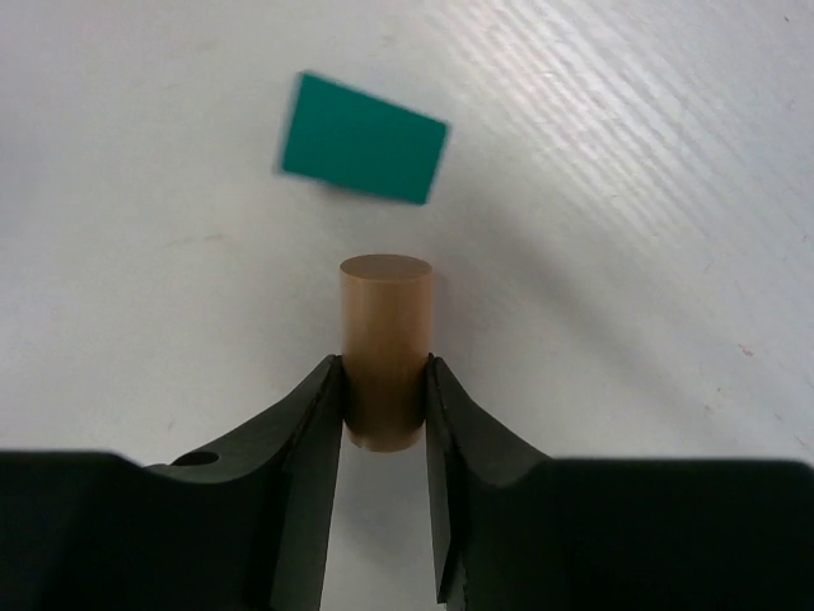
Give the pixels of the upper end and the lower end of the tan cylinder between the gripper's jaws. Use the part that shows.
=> (x=388, y=255) and (x=382, y=451)
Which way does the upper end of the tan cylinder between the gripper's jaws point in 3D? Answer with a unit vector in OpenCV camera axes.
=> x=0.04, y=-0.94, z=-0.32
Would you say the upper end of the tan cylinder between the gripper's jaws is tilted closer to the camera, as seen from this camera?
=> yes
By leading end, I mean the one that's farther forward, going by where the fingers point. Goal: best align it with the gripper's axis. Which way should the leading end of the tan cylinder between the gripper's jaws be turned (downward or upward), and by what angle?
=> turn it 59 degrees downward
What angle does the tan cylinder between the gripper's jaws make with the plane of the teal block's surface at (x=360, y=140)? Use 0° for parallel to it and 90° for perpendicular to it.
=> 7 degrees
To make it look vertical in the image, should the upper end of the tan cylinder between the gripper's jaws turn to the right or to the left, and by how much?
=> turn it 2 degrees to the left
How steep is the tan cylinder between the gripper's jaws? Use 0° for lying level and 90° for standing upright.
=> 3 degrees
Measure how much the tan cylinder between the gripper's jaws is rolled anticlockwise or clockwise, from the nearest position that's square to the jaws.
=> 2 degrees clockwise
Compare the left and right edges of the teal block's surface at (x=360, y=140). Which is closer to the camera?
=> the left edge
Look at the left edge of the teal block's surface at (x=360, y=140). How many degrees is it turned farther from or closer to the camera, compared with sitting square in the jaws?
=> 34 degrees closer to the camera
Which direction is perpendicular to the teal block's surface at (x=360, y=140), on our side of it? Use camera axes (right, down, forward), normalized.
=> x=0.56, y=0.40, z=-0.72
